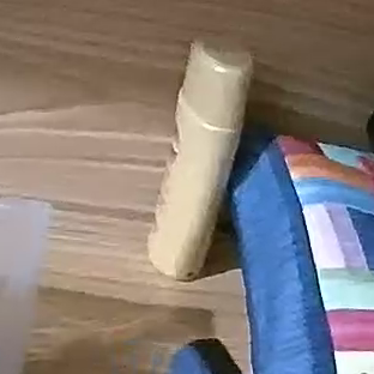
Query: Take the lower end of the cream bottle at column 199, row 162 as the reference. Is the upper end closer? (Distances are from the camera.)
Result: Yep.
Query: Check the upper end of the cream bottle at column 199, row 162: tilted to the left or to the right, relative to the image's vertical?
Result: Right.
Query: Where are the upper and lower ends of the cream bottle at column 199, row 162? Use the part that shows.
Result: column 225, row 45 and column 168, row 277
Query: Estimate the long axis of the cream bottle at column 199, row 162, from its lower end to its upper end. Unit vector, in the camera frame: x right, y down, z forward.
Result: [0.21, -0.83, -0.51]
